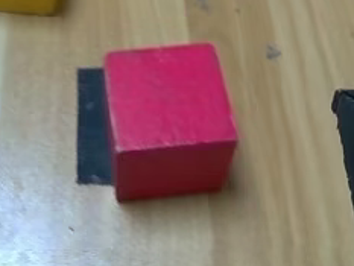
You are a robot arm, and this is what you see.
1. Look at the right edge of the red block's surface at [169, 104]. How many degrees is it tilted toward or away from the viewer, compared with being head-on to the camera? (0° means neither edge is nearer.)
Away from the viewer by 7 degrees.
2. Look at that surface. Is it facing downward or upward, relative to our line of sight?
Upward.
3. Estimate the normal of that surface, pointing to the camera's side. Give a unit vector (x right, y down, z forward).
[0.11, -0.44, -0.89]
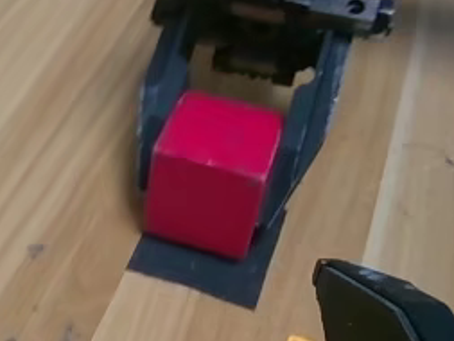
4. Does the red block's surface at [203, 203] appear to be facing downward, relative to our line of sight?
Yes.
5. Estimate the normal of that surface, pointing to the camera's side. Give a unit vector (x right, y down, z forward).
[-0.23, 0.59, -0.78]
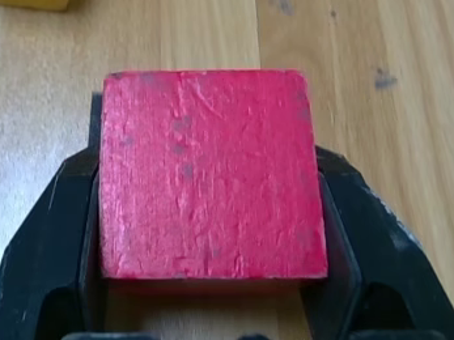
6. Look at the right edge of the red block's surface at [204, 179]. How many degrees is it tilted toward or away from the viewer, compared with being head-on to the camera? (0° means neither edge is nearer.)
Away from the viewer by 3 degrees.
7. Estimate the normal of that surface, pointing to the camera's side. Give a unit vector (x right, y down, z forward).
[0.09, -0.27, -0.96]
